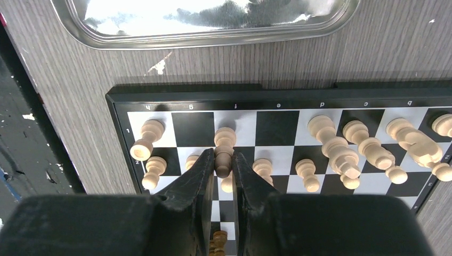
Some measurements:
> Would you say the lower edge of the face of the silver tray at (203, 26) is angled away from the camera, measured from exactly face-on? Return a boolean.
True
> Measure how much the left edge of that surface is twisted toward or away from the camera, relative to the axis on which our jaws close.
0 degrees
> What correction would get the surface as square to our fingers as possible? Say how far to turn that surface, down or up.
Turn it down by 18 degrees
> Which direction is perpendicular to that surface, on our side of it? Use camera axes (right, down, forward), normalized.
(-0.01, 0.53, -0.85)
